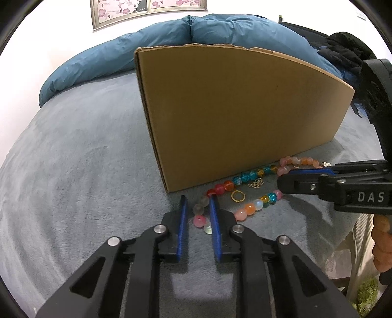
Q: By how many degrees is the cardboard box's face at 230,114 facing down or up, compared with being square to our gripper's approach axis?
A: 34° down.
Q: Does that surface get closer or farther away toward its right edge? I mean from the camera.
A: Farther away.
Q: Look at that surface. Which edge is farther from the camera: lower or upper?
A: The lower edge.
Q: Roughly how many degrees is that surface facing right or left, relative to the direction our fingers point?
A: 20° right.
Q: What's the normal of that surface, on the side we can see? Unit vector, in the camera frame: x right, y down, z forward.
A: (0.30, 0.70, -0.65)
